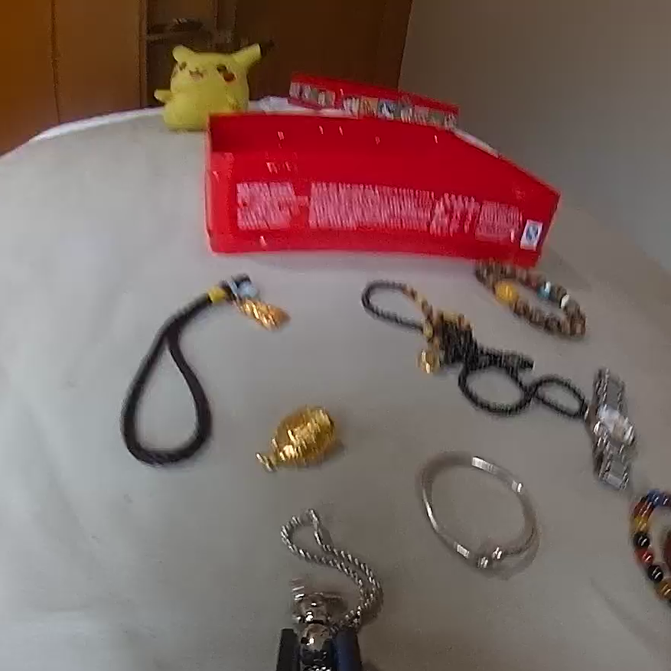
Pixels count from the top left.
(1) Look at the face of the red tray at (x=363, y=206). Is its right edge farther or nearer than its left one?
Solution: Farther.
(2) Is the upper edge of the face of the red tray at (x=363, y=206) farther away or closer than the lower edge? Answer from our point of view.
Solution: Closer.
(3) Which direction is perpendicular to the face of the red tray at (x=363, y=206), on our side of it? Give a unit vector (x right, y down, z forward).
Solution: (0.23, 0.54, -0.81)
